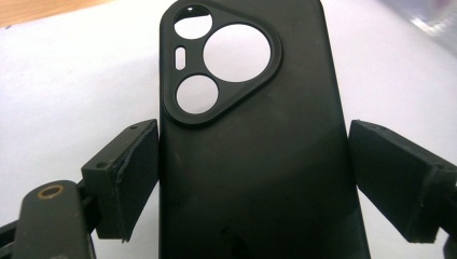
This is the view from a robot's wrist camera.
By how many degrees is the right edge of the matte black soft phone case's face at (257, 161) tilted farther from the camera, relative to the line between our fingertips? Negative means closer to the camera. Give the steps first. Normal (right, down, forward): x=-0.06, y=-0.23, z=-0.97
Line between the fingertips: x=1.00, y=0.01, z=0.00
Result: -3
